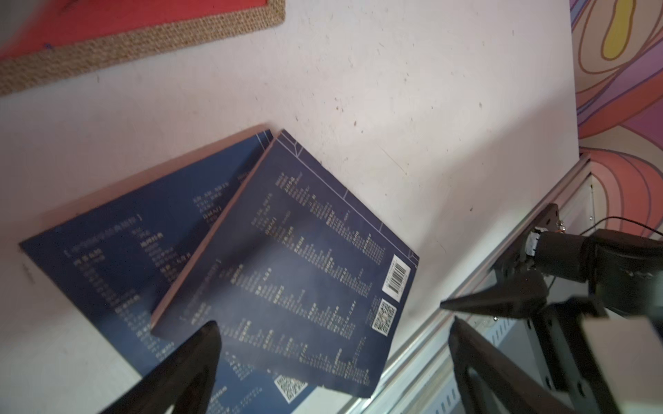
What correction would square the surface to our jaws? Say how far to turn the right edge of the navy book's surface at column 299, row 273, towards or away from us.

turn it 34 deg towards us

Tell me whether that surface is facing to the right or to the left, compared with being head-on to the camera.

to the right

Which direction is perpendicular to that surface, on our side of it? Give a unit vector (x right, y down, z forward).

x=0.55, y=0.06, z=-0.83

